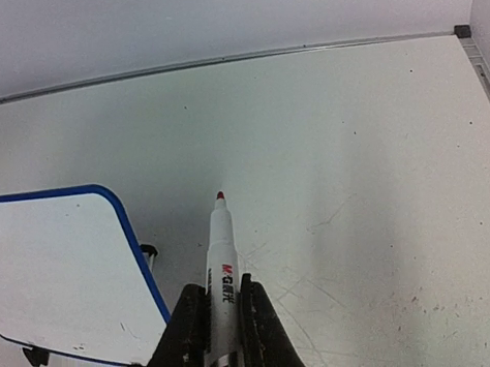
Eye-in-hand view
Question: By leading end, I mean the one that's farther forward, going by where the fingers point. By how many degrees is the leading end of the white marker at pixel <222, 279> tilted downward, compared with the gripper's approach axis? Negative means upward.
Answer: 7

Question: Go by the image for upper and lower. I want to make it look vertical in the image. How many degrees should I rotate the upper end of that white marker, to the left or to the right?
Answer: turn it 1° right

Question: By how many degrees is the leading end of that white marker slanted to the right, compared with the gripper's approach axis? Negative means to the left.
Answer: 0

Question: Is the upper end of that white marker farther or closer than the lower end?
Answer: farther

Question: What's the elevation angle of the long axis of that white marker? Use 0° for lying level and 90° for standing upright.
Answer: 26°

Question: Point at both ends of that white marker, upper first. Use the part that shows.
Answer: <221, 191> and <224, 366>

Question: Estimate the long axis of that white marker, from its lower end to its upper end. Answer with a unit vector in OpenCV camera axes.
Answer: (-0.07, -0.49, 0.87)

